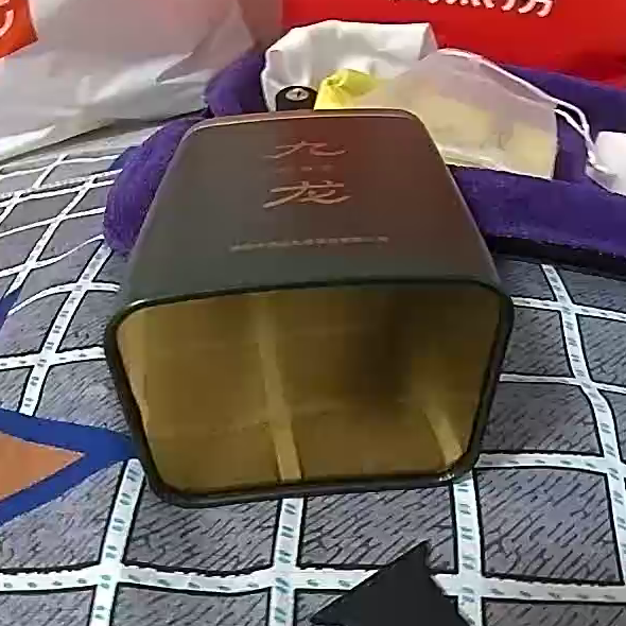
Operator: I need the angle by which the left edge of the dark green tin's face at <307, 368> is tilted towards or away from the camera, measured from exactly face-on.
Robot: 3 deg towards
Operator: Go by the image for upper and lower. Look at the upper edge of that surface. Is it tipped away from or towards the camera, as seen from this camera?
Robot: Towards
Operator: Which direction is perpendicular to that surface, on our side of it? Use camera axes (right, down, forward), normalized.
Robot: [0.04, 0.58, -0.81]
